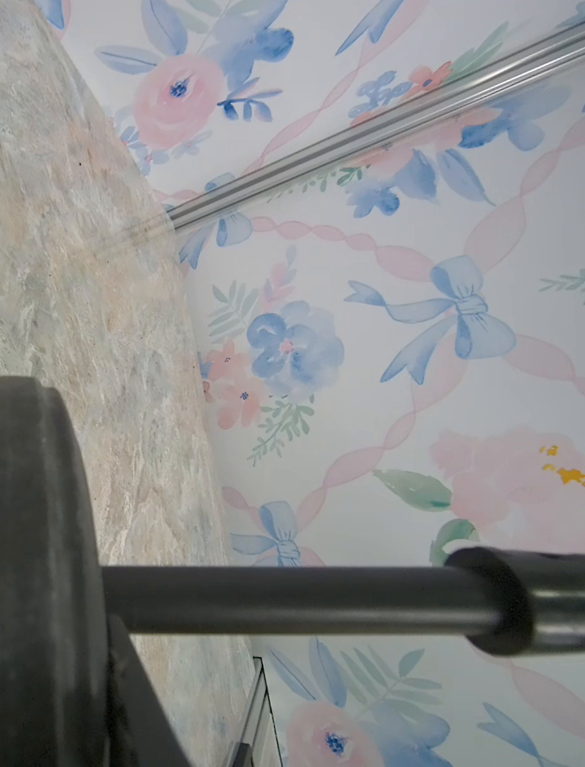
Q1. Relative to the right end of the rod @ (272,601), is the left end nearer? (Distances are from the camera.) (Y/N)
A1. Y

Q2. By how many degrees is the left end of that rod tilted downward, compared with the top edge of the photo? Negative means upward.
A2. -2

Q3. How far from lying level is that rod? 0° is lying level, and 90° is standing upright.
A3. 53 degrees

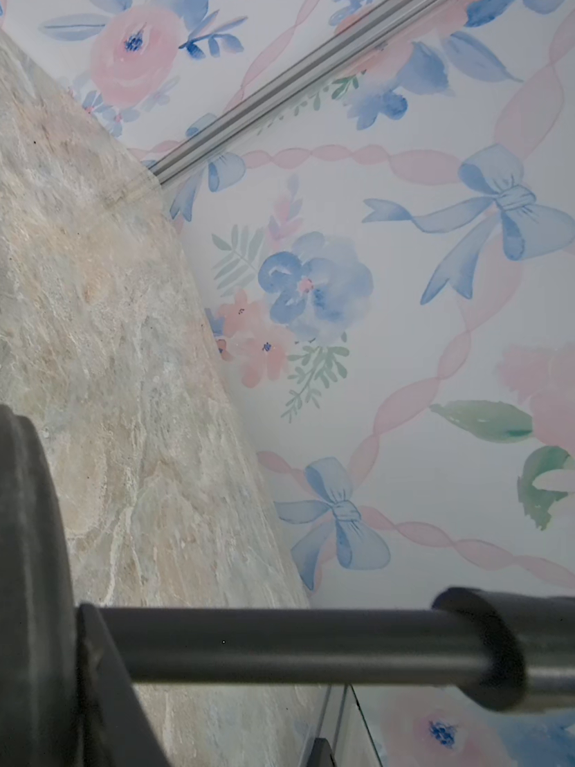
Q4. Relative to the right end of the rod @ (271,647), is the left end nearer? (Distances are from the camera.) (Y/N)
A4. Y

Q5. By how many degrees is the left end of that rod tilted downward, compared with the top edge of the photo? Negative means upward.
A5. 0

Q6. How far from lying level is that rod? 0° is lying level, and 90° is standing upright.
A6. 49 degrees

